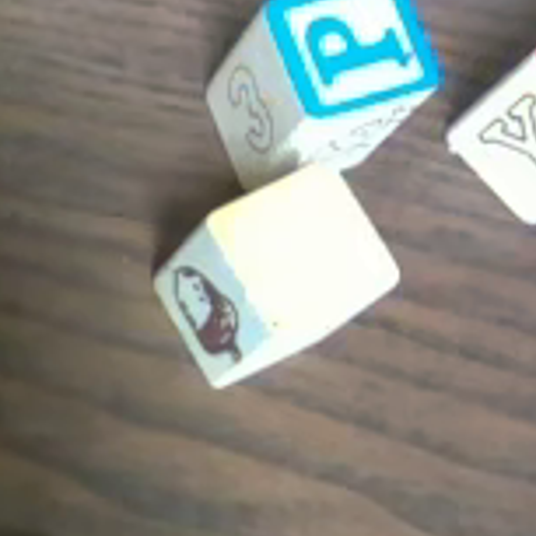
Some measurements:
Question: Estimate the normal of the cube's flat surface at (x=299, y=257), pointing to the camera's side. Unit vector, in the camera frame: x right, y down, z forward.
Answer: (0.41, -0.37, -0.83)

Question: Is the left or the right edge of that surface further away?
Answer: right

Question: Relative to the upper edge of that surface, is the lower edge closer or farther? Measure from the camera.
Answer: closer

